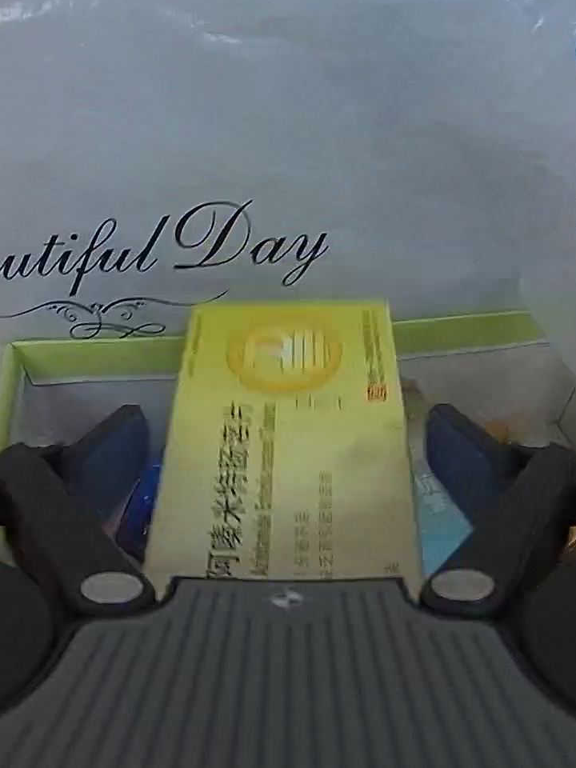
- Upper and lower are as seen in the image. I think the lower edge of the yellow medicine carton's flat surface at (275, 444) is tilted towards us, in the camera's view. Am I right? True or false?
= True
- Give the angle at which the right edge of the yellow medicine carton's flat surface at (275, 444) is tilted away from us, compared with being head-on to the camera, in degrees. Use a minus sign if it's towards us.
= 0
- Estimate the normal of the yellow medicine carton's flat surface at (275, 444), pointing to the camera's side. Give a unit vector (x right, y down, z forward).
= [0.01, -0.52, -0.85]
